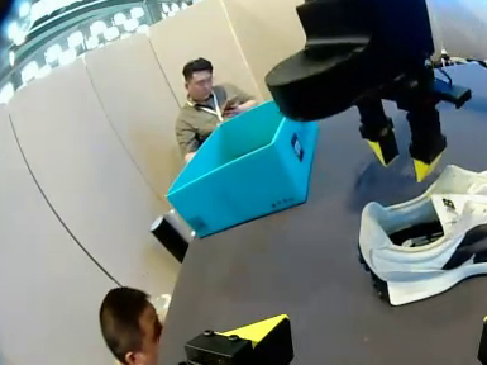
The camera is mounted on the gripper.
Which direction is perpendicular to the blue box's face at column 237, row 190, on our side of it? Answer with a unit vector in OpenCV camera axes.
(-0.25, 0.59, -0.77)

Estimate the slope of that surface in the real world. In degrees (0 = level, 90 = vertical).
89 deg

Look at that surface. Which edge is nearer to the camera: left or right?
The right edge

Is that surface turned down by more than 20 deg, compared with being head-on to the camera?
Yes

